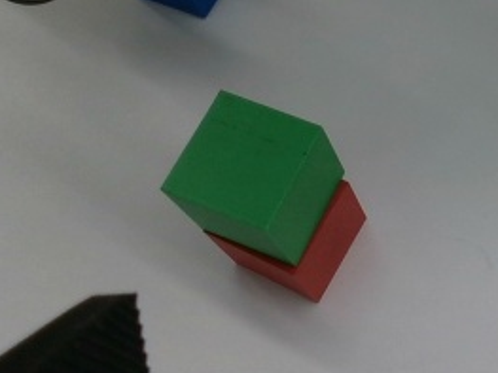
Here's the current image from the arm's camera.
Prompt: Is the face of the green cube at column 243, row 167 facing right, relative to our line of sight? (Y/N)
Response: N

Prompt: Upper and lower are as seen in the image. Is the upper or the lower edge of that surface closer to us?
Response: the lower edge

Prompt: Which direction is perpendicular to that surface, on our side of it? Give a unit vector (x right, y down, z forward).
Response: x=-0.27, y=-0.35, z=-0.90

